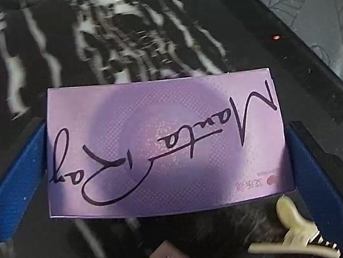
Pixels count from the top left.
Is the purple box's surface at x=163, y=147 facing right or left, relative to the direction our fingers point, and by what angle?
Right by 2 degrees
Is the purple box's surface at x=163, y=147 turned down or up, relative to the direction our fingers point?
Up
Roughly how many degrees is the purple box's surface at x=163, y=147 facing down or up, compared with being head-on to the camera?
Up by 6 degrees
